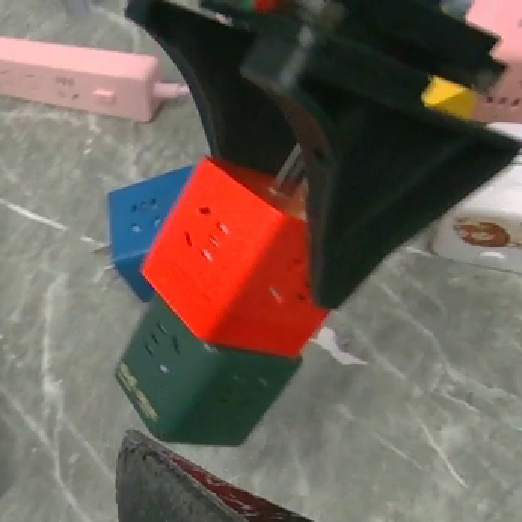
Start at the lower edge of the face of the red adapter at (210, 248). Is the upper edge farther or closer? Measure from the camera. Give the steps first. Normal (right, down, forward): x=-0.65, y=-0.21, z=-0.74
Result: Farther.
